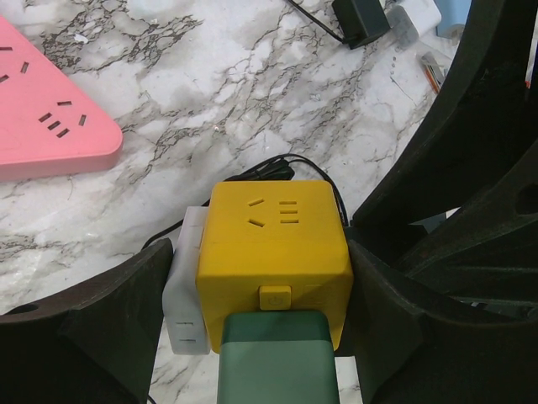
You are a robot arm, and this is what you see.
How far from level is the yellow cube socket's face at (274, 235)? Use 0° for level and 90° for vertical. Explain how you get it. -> Normal (right, down, forward): (0.00, -0.78, -0.62)
Up: (0.37, -0.07, -0.93)
Result: 51 degrees
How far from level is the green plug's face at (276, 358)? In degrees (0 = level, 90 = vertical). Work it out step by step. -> Normal (right, down, forward): (-0.02, -0.74, -0.67)
Up: (0.37, -0.07, -0.93)
Result: 49 degrees
